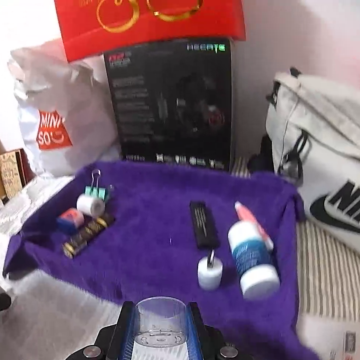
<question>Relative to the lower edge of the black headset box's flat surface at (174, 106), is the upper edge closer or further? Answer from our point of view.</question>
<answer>Closer.</answer>
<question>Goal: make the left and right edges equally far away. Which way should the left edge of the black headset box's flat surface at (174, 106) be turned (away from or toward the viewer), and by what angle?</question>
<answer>Turn it toward the viewer by 19 degrees.</answer>
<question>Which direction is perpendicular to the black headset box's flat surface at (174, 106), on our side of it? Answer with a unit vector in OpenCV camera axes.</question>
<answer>[-0.31, 0.49, -0.82]</answer>
